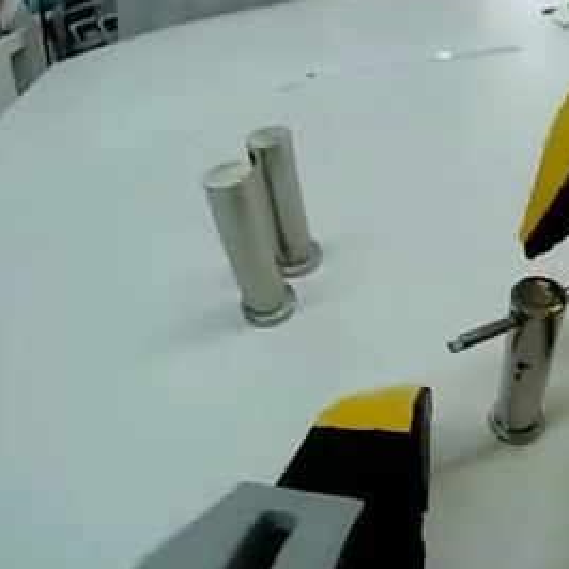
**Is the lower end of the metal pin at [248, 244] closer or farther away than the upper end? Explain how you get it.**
Ends: lower [273, 325]; upper [230, 162]
Axis, upper to lower (right, down, forward): (0.19, 0.75, 0.63)
Result: farther away

